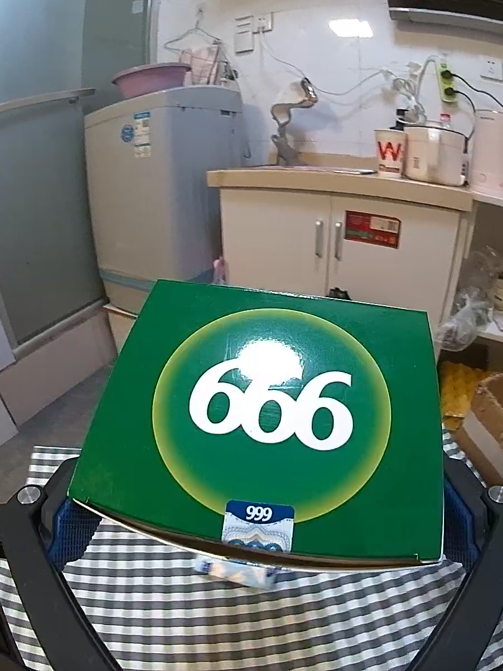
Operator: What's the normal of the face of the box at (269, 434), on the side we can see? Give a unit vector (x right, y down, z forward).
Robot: x=-0.04, y=-0.58, z=-0.81
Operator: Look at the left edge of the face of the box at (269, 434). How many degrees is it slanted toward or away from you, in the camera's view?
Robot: 0 deg.
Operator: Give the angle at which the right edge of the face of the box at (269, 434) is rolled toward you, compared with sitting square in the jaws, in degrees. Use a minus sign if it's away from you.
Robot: 2
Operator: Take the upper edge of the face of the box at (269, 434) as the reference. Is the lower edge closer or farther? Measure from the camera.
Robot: Closer.
